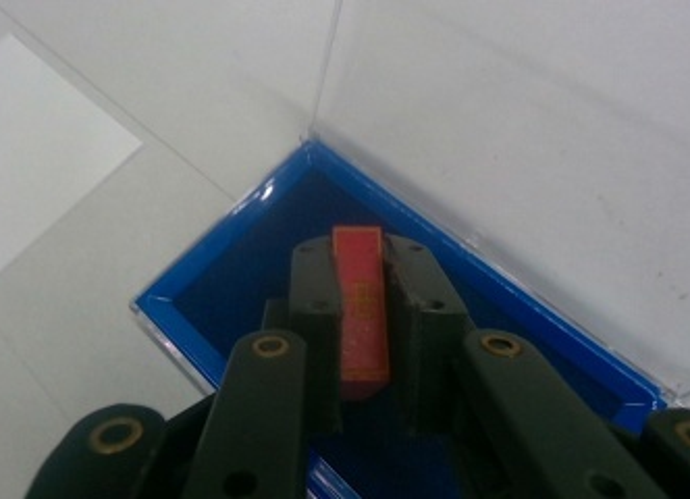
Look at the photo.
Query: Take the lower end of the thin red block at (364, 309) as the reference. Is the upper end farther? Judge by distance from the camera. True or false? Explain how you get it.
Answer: Ends: upper (361, 225); lower (366, 398)
Axis, lower to upper (right, down, forward): [0.00, -0.89, 0.46]
Result: true
